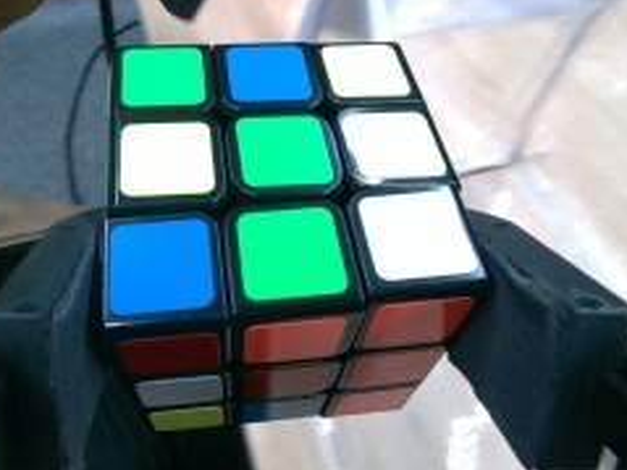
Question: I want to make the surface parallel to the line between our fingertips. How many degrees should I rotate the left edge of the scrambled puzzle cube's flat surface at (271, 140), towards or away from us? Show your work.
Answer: Normal (right, down, forward): x=0.16, y=-0.49, z=-0.86
Line between the fingertips: x=0.99, y=0.00, z=0.16
Result: turn it 2 degrees away from us

